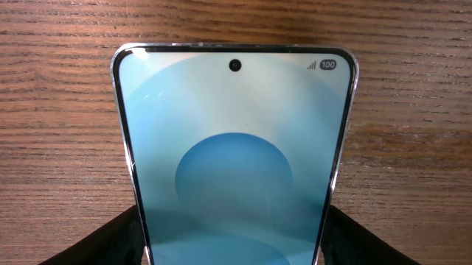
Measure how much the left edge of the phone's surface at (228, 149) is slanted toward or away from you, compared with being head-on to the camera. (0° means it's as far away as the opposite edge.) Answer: 0°
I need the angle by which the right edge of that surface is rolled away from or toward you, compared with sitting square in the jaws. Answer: Away by 2°
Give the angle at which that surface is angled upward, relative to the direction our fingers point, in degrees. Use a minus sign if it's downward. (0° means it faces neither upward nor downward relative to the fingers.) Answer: 4
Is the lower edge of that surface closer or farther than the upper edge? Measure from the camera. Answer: Farther
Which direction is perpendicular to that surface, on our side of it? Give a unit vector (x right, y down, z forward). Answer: [0.02, 0.38, -0.92]
